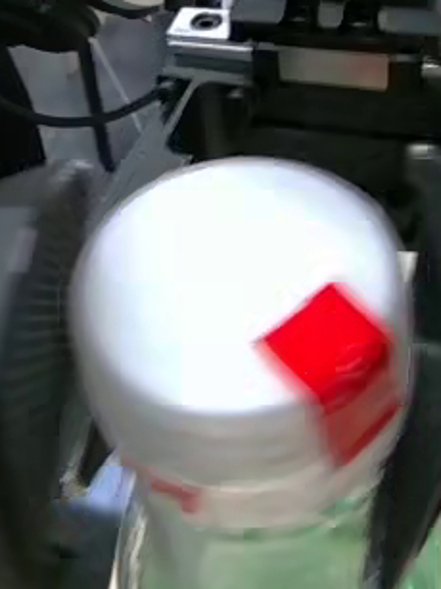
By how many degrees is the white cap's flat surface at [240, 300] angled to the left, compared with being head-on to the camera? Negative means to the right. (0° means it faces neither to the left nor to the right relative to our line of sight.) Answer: 5
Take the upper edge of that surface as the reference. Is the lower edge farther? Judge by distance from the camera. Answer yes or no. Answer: no
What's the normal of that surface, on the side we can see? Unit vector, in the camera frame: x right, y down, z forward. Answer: x=-0.09, y=-0.59, z=-0.81
